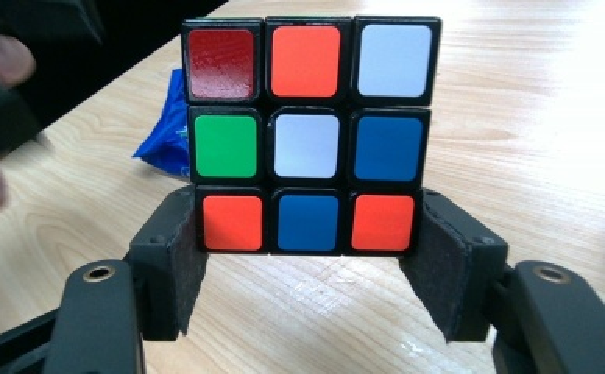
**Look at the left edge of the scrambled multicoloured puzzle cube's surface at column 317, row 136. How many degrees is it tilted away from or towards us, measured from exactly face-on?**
4 deg towards.

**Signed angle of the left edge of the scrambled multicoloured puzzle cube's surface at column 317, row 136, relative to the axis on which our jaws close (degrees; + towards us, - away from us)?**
-3

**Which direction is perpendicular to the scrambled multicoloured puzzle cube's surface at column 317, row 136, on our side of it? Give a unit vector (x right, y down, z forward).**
[0.03, 0.24, -0.97]

